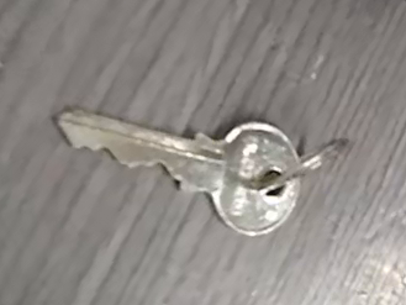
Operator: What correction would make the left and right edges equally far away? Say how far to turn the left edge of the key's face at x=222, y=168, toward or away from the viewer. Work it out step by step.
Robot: Normal (right, down, forward): [0.34, -0.03, -0.94]
Result: Turn it away from the viewer by 21 degrees.
